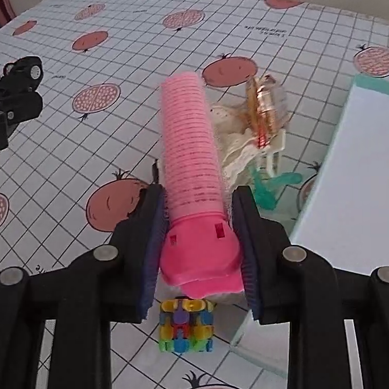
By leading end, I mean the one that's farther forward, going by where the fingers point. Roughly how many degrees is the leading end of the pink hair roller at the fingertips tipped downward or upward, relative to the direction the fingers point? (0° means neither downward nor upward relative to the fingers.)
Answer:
upward by 25°
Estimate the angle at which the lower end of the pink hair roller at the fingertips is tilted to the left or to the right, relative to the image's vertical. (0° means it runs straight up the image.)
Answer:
to the right by 6°
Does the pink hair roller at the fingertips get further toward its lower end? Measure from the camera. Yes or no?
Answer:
no
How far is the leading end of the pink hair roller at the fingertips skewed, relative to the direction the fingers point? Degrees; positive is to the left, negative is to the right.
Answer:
5
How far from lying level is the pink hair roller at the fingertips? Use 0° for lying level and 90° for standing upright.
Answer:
3°
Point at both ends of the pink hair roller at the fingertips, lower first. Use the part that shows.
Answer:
[206, 297] and [182, 72]
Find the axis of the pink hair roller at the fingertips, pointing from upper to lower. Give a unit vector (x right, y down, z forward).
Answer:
[0.08, 0.81, -0.57]
